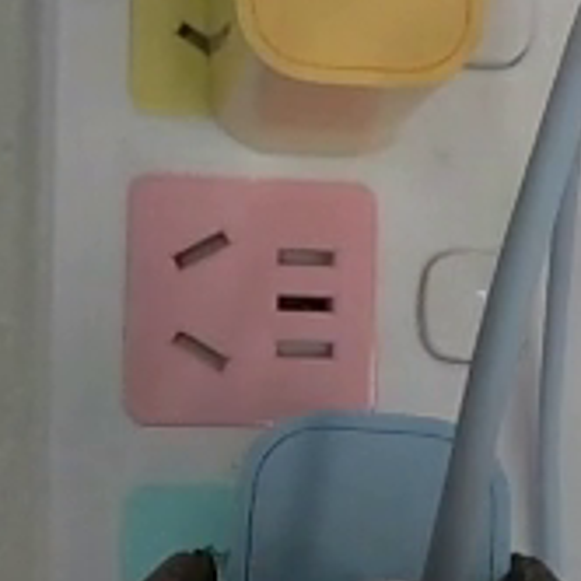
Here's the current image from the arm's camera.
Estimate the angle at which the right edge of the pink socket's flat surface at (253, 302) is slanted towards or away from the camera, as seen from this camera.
5° away from the camera
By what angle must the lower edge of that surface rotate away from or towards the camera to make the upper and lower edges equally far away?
Turn it 5° away from the camera
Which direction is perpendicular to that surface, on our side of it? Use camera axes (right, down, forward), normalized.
[0.11, -0.09, -0.99]
